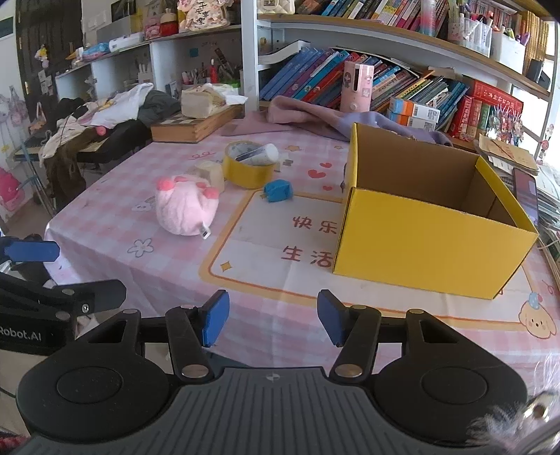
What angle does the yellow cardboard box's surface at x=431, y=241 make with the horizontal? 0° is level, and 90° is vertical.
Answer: 90°
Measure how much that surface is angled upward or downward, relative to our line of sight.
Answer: 43° down
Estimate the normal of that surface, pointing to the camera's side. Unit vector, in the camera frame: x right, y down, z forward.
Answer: (-0.25, 0.63, -0.73)
